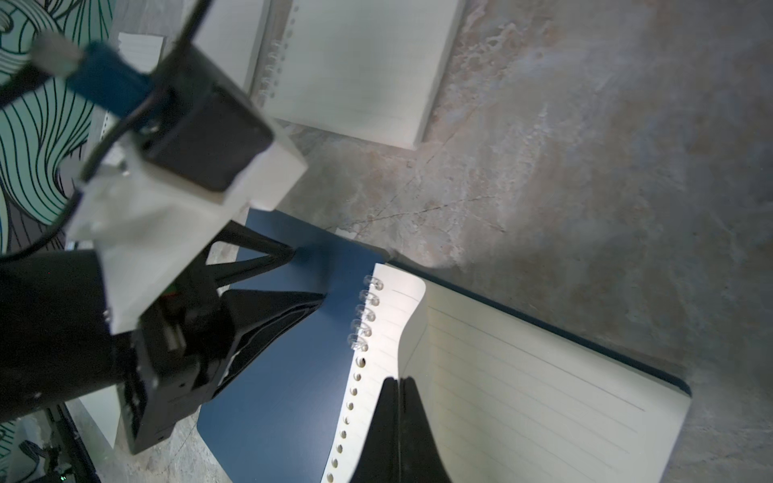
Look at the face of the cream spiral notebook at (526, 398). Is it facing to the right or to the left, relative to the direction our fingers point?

to the left

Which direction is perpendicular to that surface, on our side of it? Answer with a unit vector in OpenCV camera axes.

(-0.44, -0.05, -0.89)

